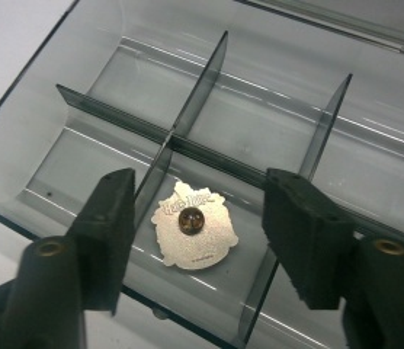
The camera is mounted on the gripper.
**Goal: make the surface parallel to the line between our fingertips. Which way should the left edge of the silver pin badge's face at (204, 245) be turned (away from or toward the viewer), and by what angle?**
turn it 5° toward the viewer

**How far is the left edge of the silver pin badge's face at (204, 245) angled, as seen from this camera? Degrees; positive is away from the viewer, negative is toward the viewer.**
-1

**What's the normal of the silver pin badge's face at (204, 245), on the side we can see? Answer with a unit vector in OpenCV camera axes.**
(0.01, -0.32, -0.95)

